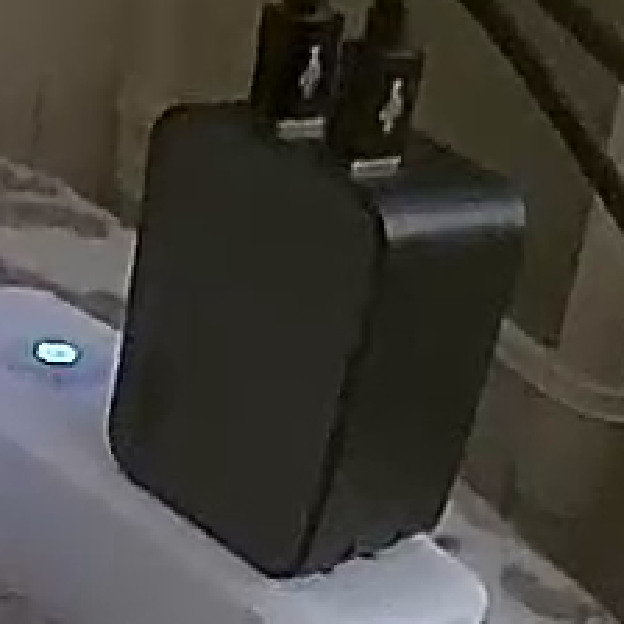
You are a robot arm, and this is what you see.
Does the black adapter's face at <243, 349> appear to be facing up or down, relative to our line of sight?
Down.
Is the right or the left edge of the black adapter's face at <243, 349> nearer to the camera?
The right edge.
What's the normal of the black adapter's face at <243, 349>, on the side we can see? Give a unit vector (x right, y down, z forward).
(-0.60, 0.18, -0.78)
